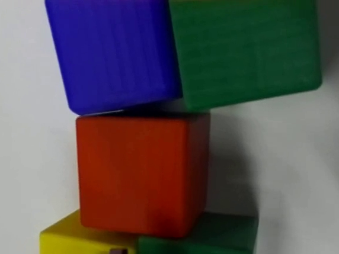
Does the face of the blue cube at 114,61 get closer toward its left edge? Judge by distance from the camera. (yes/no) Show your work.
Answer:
Normal (right, down, forward): x=-0.25, y=0.11, z=-0.96
Result: No
